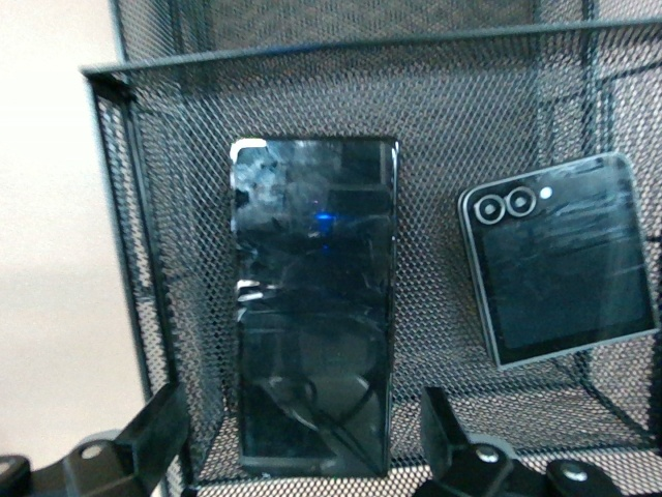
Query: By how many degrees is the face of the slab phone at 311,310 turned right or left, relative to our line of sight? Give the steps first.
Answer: Normal (right, down, forward): (-0.02, 0.14, -0.99)
Result: 4° left
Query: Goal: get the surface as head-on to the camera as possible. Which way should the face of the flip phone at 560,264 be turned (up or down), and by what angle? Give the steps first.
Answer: Normal (right, down, forward): (-0.03, 0.11, -0.99)
Result: Turn it 9° up
